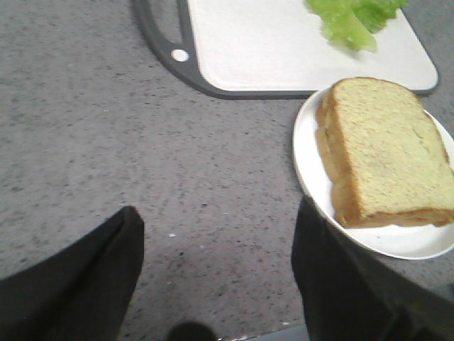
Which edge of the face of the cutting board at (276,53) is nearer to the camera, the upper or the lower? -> the lower edge
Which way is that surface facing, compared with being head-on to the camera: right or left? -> right
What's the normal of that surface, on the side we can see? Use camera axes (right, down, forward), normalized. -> [0.24, -0.46, -0.86]
